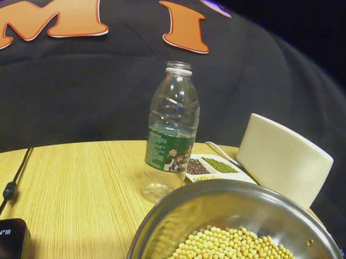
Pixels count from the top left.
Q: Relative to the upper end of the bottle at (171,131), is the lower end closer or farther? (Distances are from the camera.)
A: Farther.
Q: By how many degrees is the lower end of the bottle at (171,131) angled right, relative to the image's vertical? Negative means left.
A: -9
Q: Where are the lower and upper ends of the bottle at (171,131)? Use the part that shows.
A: (156,202) and (178,61)
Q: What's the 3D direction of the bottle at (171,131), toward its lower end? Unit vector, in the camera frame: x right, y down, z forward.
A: [-0.17, 0.98, 0.12]
